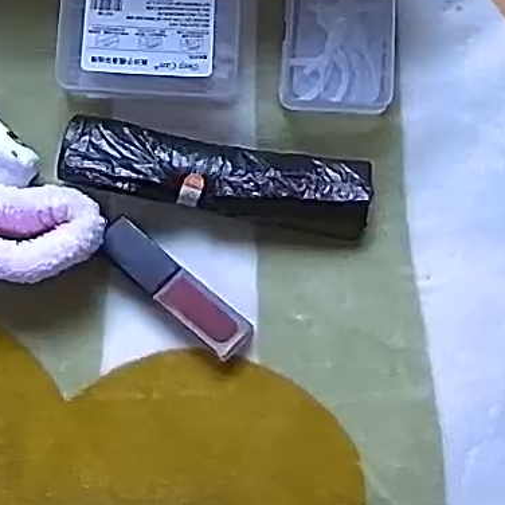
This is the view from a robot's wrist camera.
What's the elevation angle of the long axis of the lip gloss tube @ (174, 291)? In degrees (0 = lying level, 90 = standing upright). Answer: 9°
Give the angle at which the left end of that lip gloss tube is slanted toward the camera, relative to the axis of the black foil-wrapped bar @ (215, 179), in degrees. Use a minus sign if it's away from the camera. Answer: -5
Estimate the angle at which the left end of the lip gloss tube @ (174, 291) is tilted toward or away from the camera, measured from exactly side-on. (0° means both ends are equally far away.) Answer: 8° away
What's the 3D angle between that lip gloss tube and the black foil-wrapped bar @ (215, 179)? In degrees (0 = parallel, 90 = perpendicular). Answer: 32°
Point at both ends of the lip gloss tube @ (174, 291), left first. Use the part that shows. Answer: (104, 228) and (247, 352)
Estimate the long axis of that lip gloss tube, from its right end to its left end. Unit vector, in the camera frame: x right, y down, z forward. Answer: [-0.75, -0.65, 0.10]
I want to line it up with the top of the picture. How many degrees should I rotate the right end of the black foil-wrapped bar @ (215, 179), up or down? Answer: turn it 10° up
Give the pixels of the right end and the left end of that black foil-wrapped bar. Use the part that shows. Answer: (375, 203) and (58, 145)
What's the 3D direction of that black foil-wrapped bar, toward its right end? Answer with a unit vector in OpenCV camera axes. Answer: [0.98, 0.18, 0.04]
